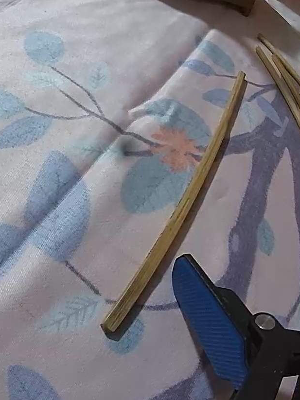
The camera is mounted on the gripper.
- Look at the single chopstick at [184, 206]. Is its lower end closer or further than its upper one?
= closer
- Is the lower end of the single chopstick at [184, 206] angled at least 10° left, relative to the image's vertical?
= yep
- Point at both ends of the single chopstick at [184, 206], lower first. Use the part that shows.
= [104, 330] and [244, 72]
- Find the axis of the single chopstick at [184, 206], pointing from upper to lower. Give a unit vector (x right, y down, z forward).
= [-0.47, 0.70, -0.54]
